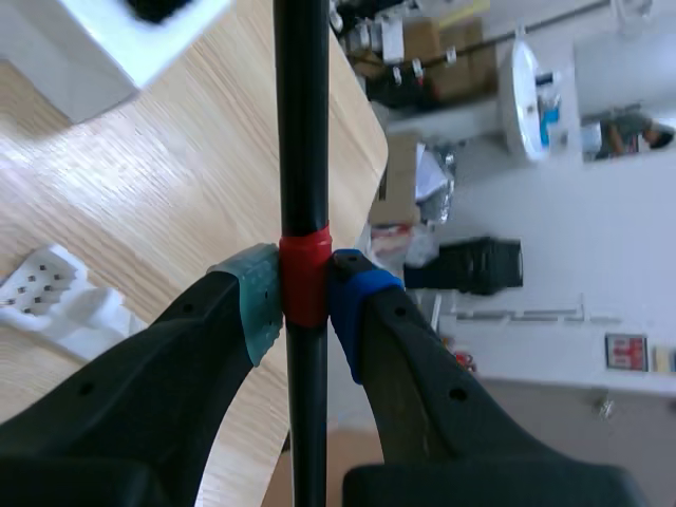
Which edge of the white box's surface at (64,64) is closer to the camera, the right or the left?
The right edge
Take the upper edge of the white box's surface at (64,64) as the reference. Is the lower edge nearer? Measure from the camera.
No
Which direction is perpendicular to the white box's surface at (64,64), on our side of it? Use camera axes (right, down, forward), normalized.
(-0.31, 0.78, -0.54)
